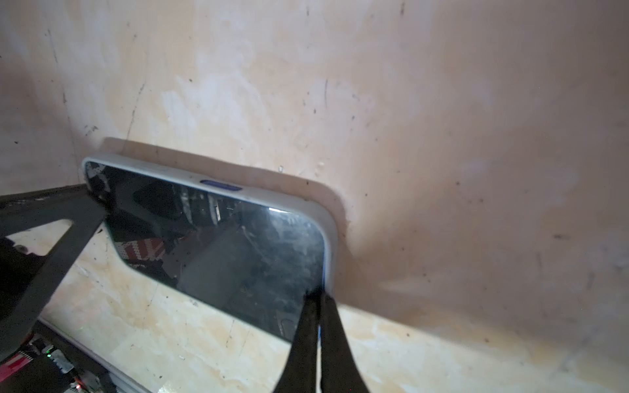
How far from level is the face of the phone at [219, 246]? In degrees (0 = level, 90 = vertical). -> 1 deg.
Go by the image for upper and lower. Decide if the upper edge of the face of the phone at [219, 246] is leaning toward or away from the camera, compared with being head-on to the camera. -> Toward.
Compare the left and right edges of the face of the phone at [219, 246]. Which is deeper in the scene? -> Left.
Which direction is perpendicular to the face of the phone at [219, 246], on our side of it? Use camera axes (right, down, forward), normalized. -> [-0.38, 0.41, -0.83]
